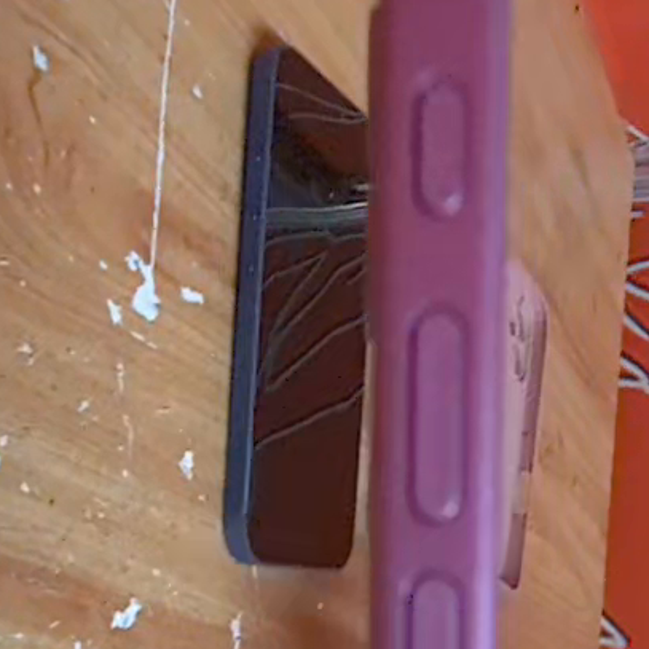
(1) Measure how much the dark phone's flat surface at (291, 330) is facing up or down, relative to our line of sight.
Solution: up by 5 deg
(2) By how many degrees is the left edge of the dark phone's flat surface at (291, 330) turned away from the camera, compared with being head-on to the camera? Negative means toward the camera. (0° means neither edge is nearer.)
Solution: -60
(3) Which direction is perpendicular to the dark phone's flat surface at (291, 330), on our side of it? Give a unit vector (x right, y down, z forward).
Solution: x=0.88, y=-0.05, z=-0.48
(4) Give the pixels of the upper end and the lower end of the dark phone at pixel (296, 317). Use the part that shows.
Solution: (307, 48) and (286, 566)
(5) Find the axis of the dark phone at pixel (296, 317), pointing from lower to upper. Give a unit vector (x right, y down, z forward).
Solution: x=0.05, y=-0.98, z=0.18
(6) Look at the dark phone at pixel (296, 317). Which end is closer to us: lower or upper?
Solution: lower
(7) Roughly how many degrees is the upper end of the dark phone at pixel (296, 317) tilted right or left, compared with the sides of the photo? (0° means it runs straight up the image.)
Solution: right by 2 deg
